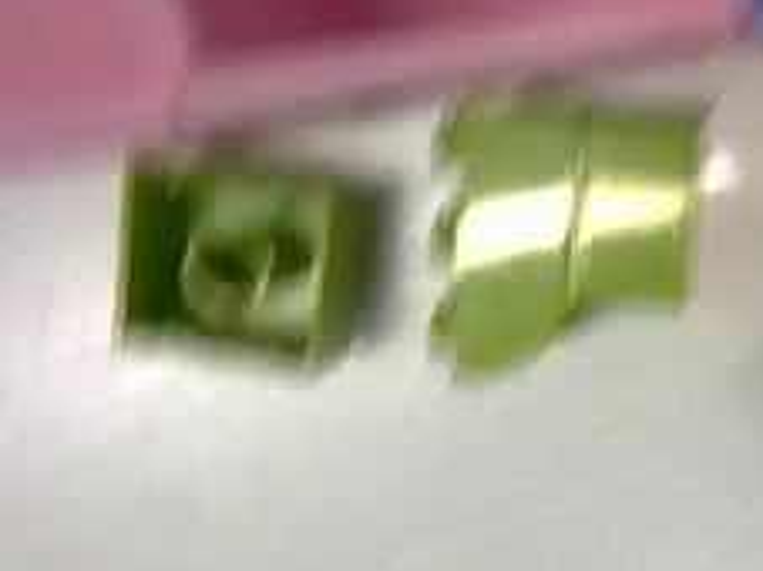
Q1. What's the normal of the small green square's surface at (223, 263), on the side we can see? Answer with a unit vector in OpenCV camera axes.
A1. (-0.21, 0.14, -0.97)

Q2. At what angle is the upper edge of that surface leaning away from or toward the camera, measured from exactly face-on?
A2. Toward by 8 deg

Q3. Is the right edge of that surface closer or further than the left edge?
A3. Closer

